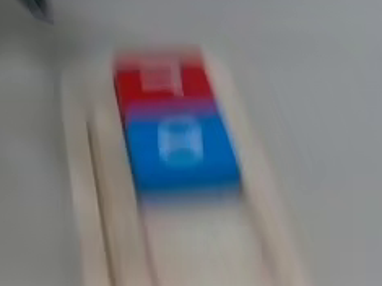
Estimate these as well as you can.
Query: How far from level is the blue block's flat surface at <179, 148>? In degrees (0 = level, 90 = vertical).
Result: 2 deg.
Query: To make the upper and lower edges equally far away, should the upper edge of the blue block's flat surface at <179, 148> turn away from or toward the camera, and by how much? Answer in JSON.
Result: {"turn": "toward", "degrees": 52}
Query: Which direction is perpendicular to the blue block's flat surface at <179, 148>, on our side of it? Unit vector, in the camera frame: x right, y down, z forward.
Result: x=0.07, y=-0.79, z=-0.61
